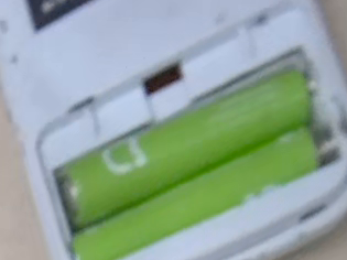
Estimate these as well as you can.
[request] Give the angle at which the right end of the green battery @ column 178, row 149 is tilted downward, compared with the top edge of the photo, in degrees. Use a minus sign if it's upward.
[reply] -25
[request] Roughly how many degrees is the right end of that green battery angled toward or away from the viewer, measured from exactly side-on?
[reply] 10 deg away.
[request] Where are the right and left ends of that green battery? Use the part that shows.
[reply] column 309, row 88 and column 63, row 203
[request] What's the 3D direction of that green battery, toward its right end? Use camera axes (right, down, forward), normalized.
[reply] [0.94, -0.31, 0.17]
